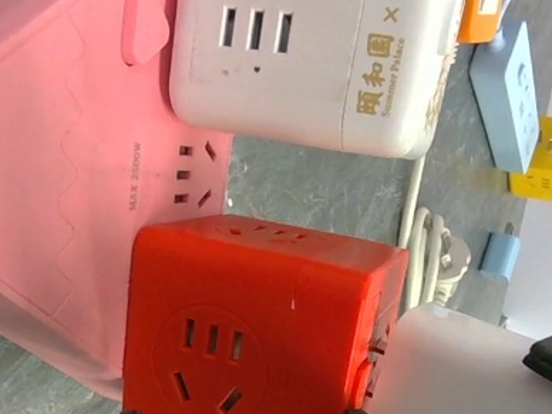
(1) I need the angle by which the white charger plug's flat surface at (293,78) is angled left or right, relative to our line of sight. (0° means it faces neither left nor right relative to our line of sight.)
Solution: Left by 18 degrees.
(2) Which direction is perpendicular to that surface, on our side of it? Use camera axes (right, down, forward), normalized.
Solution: (-0.34, 0.27, -0.90)
